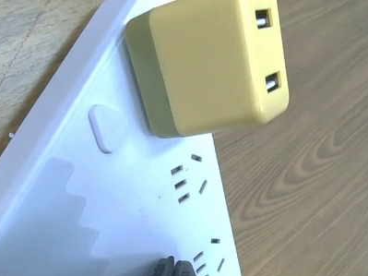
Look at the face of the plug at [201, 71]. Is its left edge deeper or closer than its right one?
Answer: Deeper
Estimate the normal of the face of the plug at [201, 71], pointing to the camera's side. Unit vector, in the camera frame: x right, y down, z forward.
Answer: [-0.49, 0.30, -0.82]
